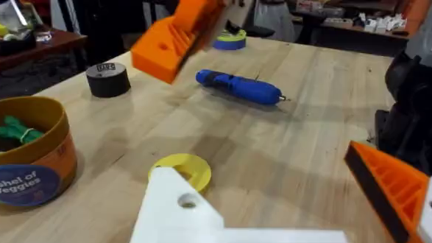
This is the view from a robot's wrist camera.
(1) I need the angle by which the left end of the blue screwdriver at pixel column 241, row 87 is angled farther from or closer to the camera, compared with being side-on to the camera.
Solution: 27° farther
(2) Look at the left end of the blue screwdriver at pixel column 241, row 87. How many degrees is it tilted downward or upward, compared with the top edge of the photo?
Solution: 16° up
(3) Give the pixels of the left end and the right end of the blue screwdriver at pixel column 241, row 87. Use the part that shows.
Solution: column 196, row 74 and column 287, row 100
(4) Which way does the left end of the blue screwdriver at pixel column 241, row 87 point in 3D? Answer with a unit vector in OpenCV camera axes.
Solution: (-0.82, -0.30, 0.48)
